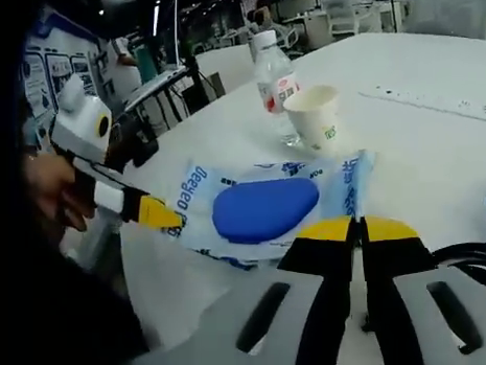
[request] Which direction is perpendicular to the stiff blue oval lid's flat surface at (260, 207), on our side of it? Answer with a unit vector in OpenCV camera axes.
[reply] [-0.43, -0.75, -0.51]
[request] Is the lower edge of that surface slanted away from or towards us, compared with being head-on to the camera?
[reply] towards
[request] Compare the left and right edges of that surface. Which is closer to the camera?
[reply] right
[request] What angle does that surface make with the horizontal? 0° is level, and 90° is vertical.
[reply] 6°
